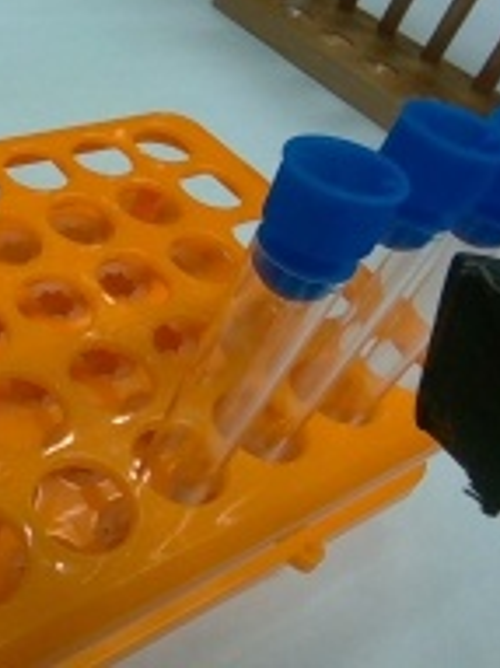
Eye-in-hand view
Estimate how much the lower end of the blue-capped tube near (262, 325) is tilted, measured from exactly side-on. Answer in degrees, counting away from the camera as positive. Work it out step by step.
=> Ends: lower (161, 493); upper (367, 148)
Axis, upper to lower (right, down, forward): [-0.35, 0.61, 0.72]
Result: 48
